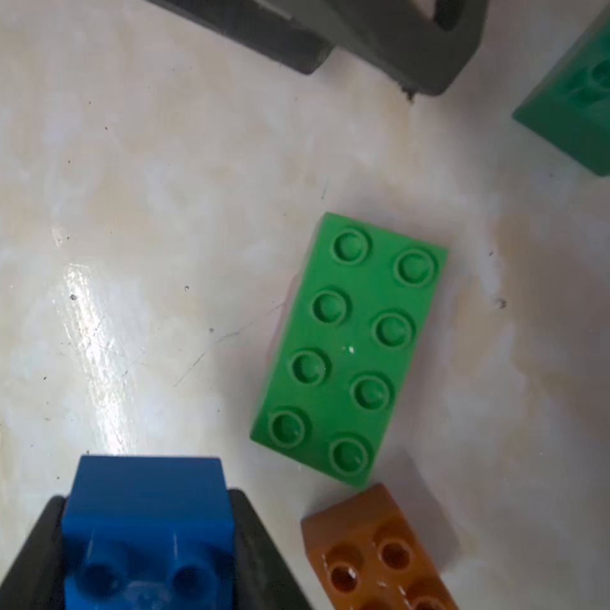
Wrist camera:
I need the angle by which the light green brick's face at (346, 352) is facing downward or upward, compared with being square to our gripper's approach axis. Up by 31 degrees
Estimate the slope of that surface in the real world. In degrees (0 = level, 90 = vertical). 1 degree
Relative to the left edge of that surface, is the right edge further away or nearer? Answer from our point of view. Further away
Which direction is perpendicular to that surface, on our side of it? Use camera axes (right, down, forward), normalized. x=0.09, y=-0.02, z=-1.00
